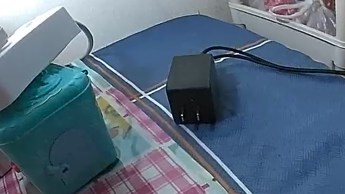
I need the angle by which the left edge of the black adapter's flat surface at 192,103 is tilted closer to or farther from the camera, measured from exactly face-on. 5 degrees farther from the camera
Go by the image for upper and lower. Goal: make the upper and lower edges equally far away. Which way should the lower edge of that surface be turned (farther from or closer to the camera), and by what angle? Turn it 32 degrees closer to the camera
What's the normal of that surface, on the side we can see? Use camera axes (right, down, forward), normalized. (-0.11, 0.52, -0.85)
